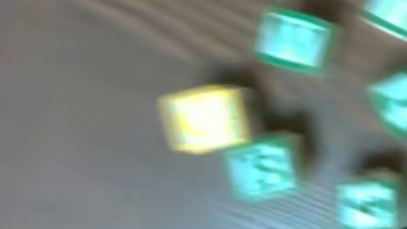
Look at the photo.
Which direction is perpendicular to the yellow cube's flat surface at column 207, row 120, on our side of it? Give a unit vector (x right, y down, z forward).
x=-0.36, y=0.06, z=-0.93
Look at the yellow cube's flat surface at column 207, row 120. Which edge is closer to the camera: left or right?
Right
